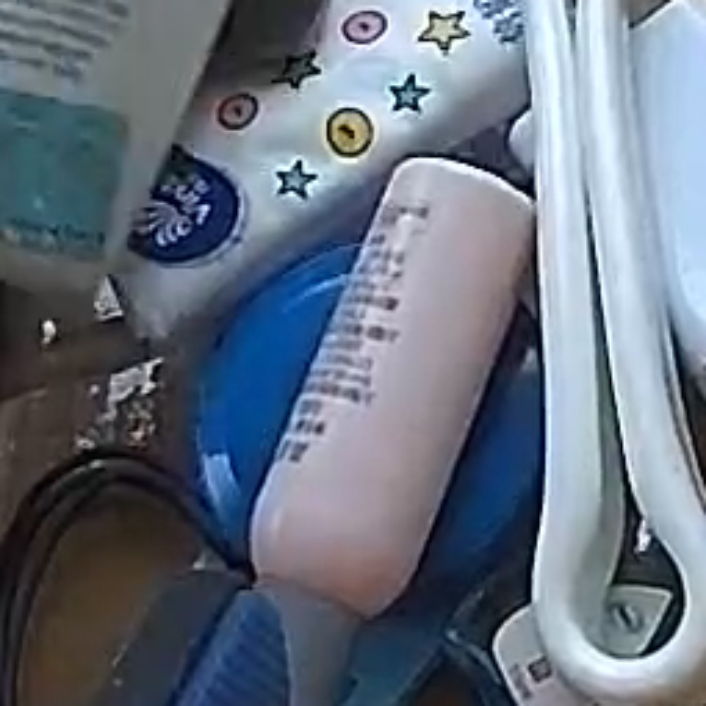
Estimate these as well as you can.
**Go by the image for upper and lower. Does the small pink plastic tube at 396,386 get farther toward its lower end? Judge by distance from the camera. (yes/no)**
No

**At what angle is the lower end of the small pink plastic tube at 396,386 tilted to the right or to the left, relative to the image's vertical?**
21 degrees left

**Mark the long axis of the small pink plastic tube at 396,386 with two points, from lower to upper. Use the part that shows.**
314,602 and 482,170

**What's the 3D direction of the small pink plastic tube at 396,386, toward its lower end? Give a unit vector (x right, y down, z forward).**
[-0.37, 0.90, -0.23]

